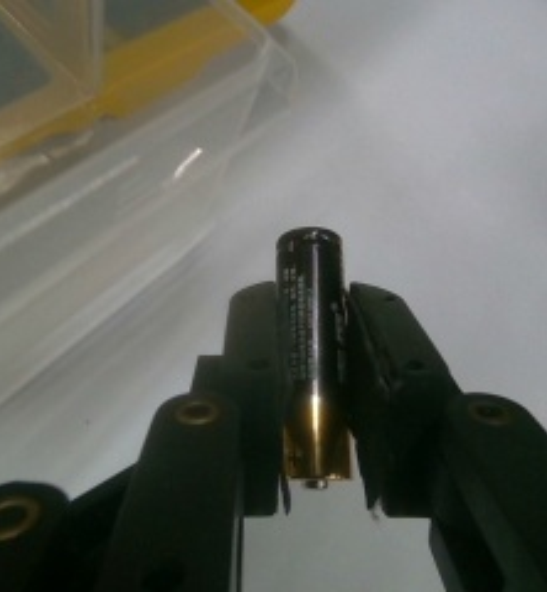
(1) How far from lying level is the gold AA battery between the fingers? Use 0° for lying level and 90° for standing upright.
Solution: 5 degrees
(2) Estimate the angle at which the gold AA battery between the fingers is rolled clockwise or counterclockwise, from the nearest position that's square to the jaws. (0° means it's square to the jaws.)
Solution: 2 degrees clockwise
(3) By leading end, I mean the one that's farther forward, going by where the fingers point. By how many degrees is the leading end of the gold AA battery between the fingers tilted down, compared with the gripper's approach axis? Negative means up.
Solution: -52
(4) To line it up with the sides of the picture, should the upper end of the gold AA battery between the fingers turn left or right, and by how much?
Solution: 0 degrees
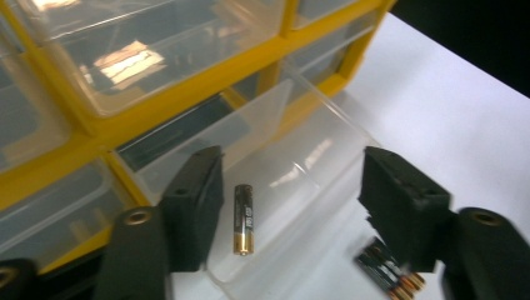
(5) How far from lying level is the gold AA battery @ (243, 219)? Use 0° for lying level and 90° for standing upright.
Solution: 2 degrees
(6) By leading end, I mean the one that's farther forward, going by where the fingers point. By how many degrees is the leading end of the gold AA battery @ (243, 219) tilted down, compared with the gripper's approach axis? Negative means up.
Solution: -44
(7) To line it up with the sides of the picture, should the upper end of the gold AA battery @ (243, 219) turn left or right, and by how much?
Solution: 0 degrees
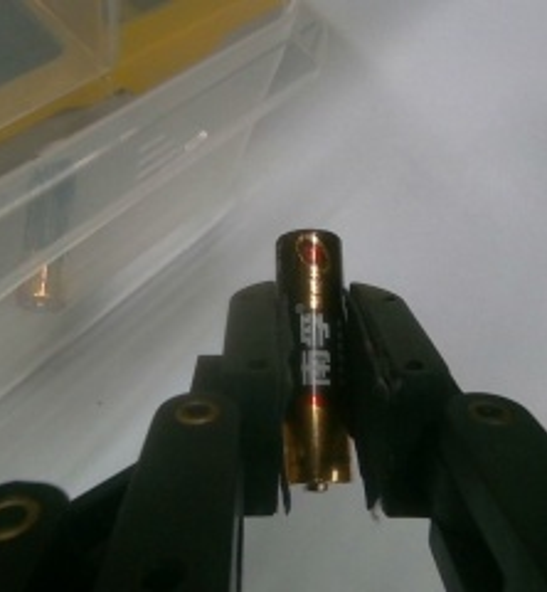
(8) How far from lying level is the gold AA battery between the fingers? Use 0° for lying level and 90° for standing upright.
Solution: 9 degrees
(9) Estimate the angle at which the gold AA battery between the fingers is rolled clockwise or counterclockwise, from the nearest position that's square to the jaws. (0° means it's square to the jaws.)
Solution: 0 degrees
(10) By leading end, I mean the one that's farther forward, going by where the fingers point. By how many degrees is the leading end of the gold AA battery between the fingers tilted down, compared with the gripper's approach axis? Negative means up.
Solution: -58
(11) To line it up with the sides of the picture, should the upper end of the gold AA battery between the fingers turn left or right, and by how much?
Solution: turn it 2 degrees right
